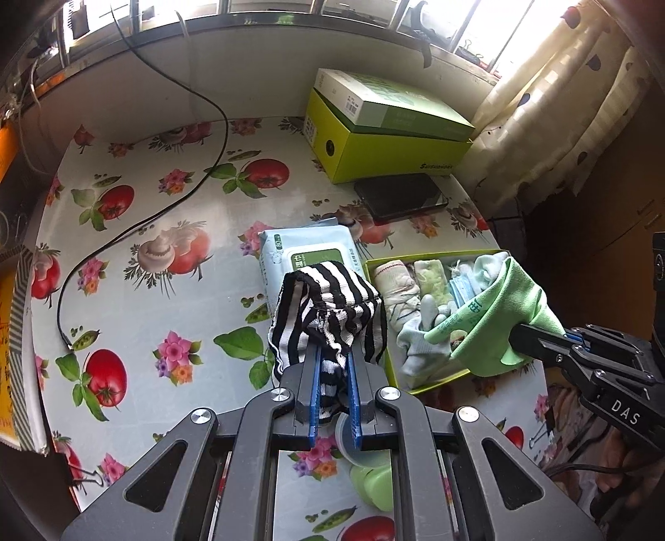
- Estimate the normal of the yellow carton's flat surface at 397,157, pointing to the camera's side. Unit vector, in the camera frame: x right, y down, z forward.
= [0.38, 0.87, -0.33]
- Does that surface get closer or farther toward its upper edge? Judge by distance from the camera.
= Closer.
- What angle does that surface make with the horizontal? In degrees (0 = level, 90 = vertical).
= 90 degrees.
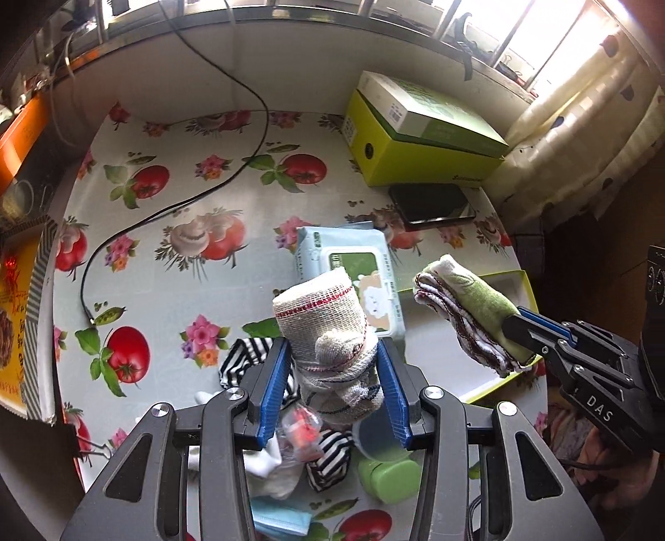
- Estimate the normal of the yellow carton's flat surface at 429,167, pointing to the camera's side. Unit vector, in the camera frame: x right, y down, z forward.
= [0.27, 0.91, -0.32]
